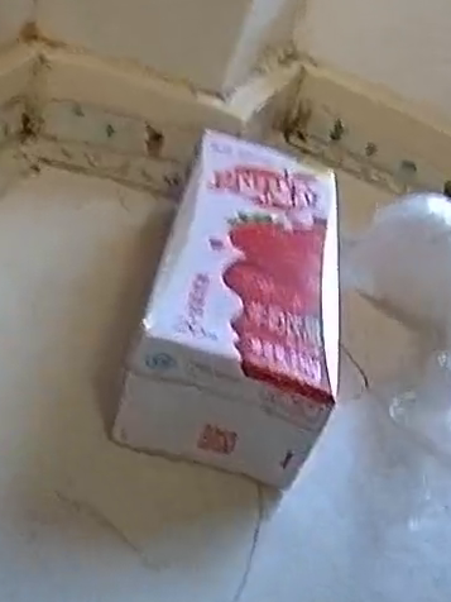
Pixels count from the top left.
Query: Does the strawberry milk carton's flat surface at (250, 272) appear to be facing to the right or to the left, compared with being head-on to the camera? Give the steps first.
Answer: Normal (right, down, forward): [0.29, -0.77, -0.57]
Result: to the right
